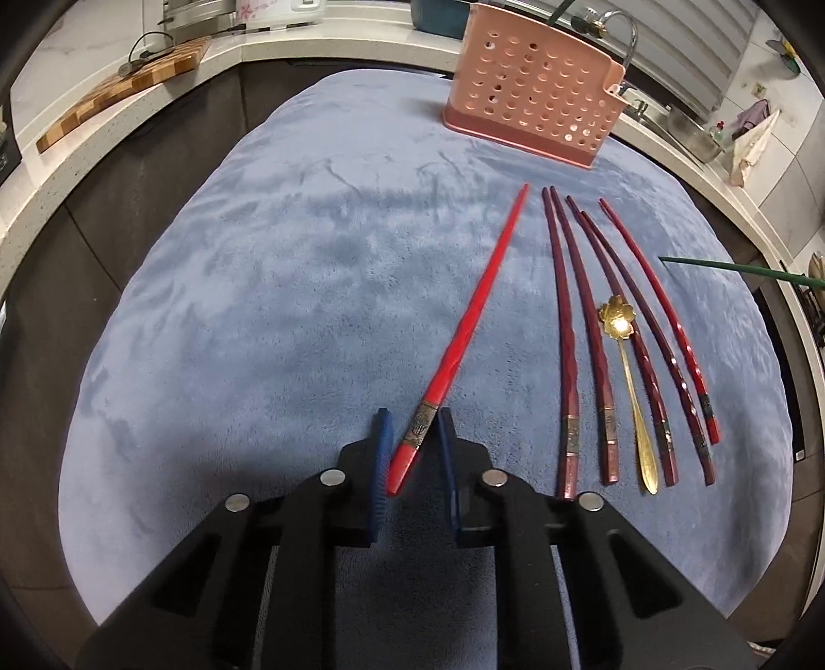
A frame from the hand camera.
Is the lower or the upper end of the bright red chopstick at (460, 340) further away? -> Upper
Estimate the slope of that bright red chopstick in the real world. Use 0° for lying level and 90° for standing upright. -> 0°
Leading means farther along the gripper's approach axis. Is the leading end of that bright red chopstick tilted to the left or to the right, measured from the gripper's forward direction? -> Right
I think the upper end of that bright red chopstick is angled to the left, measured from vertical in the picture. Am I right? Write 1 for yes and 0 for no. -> 0
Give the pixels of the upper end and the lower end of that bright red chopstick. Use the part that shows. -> (526, 183) and (385, 493)
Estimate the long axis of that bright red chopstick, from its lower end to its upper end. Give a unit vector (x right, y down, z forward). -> x=0.43, y=-0.74, z=0.52
